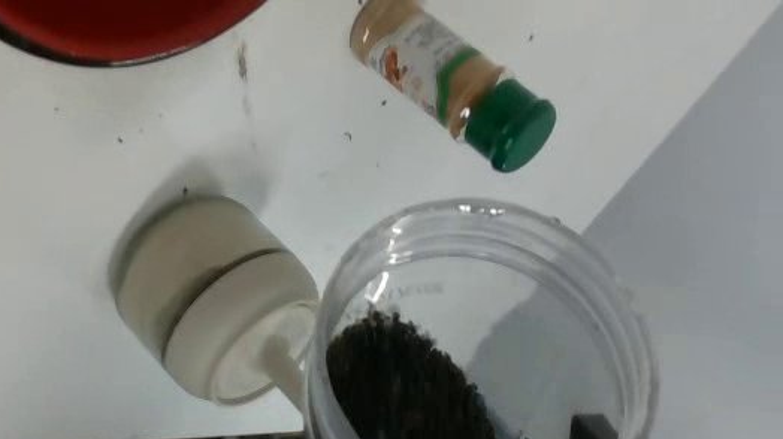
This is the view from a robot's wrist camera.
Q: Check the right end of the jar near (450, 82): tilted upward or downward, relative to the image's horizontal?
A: Down.
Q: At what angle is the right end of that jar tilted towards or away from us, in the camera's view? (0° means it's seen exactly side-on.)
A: 29 deg towards.
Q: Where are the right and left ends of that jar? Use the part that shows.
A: (540, 148) and (359, 14)
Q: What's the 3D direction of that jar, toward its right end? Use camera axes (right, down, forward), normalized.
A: (0.68, 0.58, -0.44)
